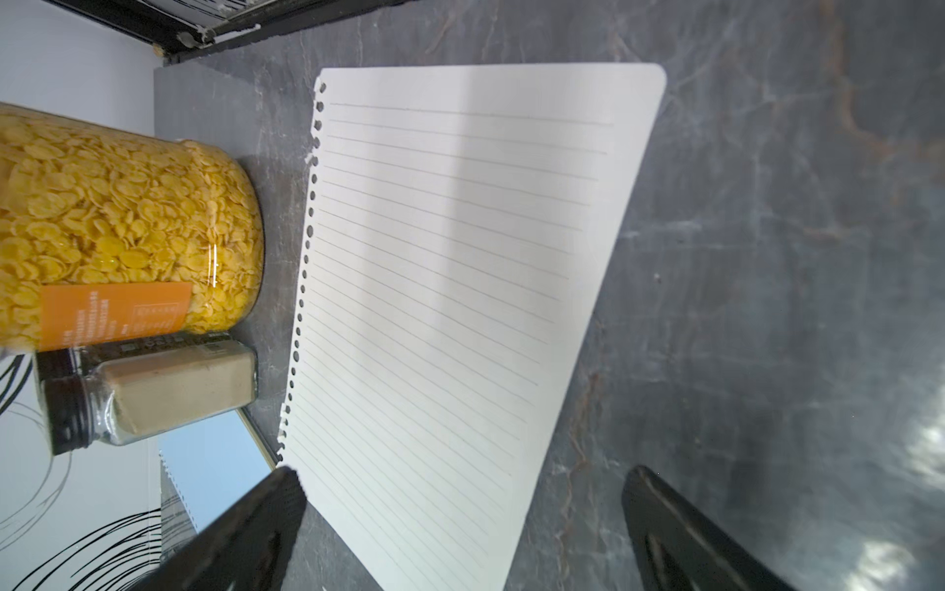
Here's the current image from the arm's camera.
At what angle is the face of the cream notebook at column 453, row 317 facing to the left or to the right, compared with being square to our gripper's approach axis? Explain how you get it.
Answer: Normal (right, down, forward): [-0.55, 0.08, -0.83]
Fingers: [-0.02, -0.45, 0.89]
Result: Left by 37°
